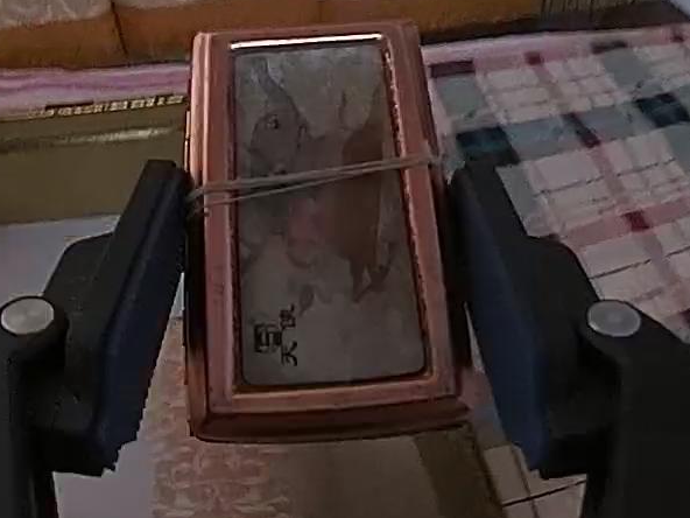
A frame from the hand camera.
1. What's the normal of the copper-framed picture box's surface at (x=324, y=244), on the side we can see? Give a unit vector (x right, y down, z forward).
x=0.01, y=-0.37, z=-0.93
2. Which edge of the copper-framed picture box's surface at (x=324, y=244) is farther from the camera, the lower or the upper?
Upper.
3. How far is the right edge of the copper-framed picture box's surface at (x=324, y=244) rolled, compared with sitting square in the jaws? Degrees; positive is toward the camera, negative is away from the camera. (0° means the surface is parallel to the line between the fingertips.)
2
